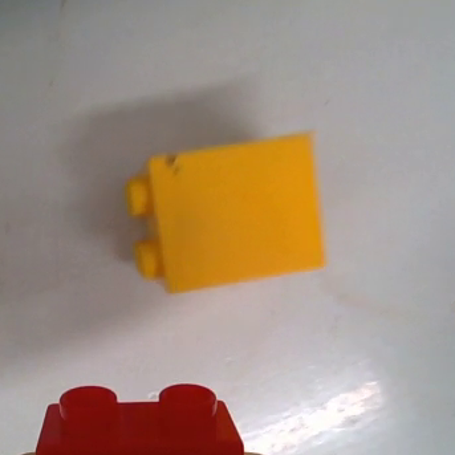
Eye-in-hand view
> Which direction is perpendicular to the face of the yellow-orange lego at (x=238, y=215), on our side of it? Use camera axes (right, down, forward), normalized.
(0.24, 0.02, -0.97)
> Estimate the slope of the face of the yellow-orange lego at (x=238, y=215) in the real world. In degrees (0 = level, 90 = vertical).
1°
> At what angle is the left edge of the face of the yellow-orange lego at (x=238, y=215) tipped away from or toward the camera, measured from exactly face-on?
15° toward
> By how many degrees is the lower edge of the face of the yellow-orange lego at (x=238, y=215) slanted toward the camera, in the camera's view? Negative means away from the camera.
0
